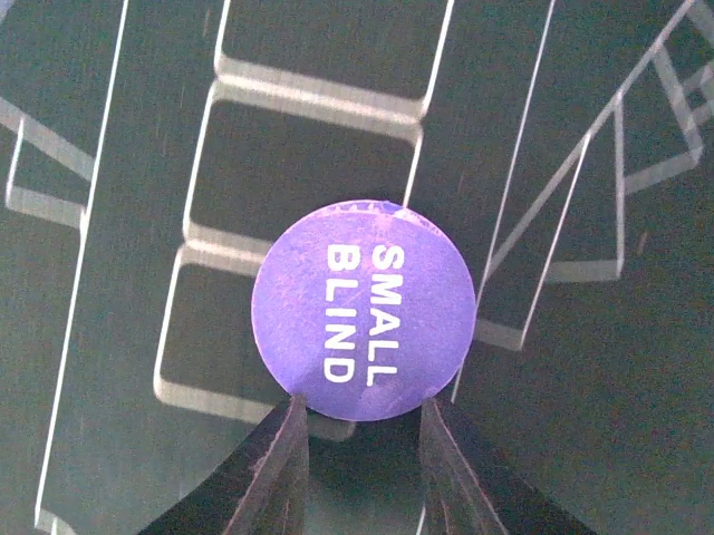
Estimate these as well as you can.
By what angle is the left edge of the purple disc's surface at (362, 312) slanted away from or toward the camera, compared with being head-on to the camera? 0 degrees.
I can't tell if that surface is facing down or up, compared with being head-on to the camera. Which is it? Down.
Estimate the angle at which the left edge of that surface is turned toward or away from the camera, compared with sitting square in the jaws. 0 degrees.
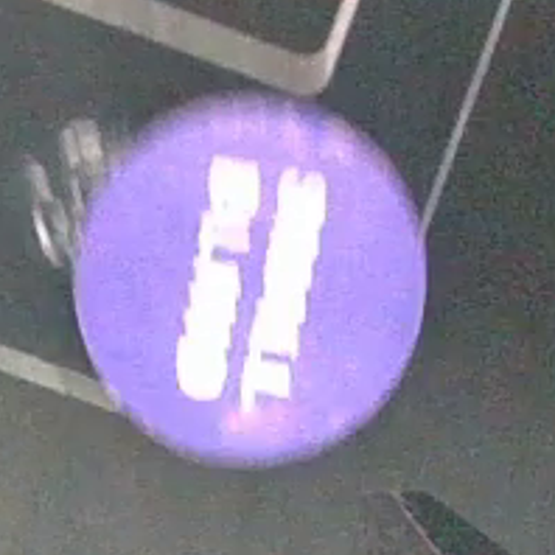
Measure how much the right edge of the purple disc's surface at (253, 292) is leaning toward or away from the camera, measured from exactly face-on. 10 degrees away from the camera.
